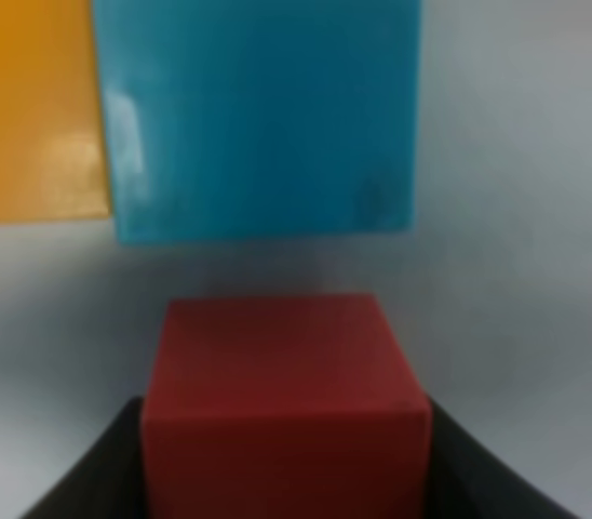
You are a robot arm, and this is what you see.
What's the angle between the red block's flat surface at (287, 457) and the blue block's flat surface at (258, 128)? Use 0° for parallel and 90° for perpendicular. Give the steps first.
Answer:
Normal (right, down, forward): x=0.11, y=0.33, z=-0.94
Other normal: x=0.12, y=0.23, z=-0.97
Result: 6 degrees
